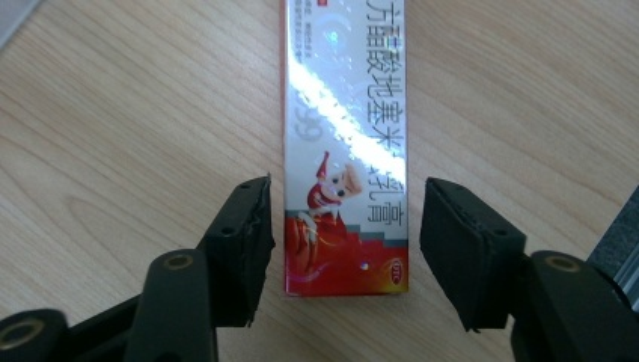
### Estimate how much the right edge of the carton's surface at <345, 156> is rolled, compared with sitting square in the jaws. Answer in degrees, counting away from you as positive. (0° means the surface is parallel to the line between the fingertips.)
0

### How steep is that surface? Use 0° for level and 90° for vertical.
1 deg

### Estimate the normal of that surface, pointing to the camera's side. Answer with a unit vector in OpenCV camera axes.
x=0.00, y=-0.01, z=-1.00

